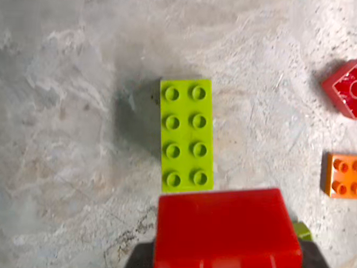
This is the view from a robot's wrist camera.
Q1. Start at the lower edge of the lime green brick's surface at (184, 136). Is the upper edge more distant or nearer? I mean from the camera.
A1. Nearer

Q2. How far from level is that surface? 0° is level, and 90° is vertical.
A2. 2°

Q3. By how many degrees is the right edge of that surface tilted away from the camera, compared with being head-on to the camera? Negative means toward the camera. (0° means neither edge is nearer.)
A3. 2

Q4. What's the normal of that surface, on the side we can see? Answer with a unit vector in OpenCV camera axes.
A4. (0.01, 0.22, -0.98)

